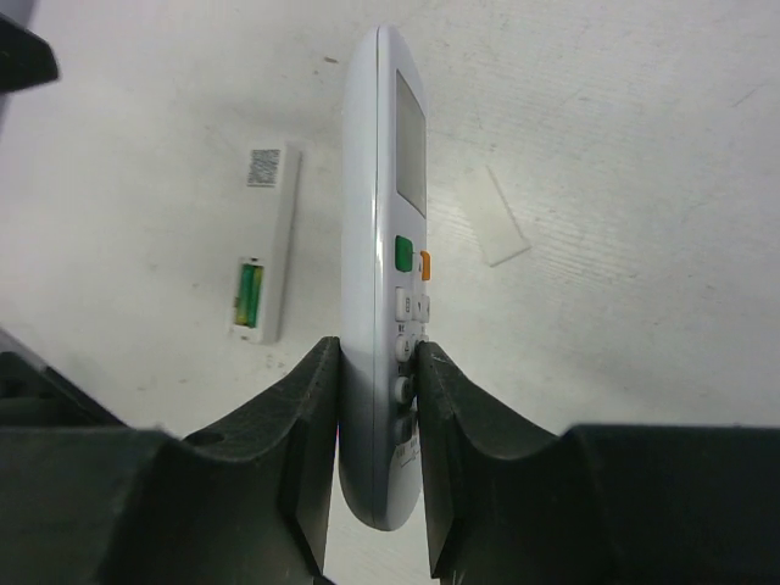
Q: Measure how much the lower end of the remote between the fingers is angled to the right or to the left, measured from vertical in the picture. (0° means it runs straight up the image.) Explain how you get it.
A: Ends: lower (377, 529); upper (390, 26)
Result: 1 degree to the left
